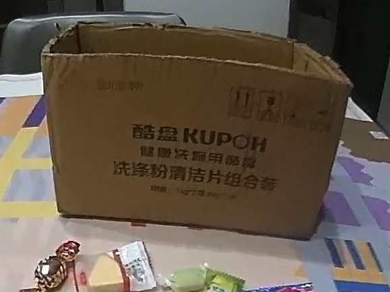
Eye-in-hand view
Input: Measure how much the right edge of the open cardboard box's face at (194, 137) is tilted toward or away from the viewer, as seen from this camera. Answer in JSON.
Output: {"direction": "away", "degrees": 2}
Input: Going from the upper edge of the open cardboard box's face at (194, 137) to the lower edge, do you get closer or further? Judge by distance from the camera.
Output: Further.
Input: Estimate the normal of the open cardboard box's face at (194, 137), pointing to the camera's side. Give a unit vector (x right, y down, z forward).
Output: x=0.03, y=0.47, z=-0.88
